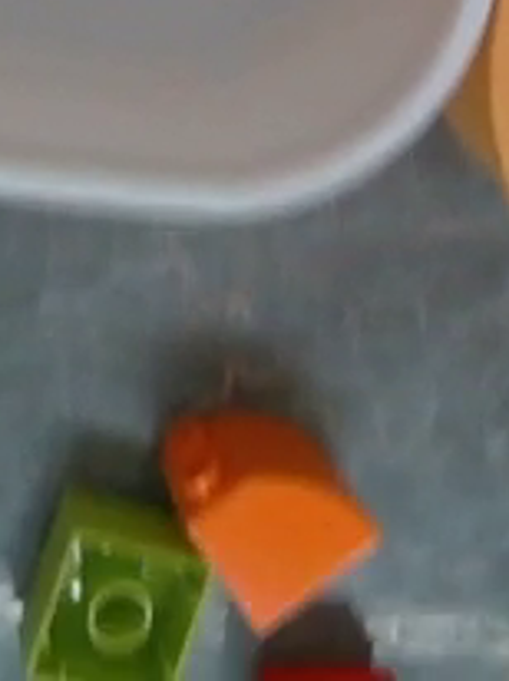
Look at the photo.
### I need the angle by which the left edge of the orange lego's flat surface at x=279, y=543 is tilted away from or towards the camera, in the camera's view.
towards by 16°

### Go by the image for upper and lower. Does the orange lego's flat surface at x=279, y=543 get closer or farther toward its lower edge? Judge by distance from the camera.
farther

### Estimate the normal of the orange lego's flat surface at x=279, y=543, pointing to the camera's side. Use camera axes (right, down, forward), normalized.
(0.23, 0.36, -0.90)

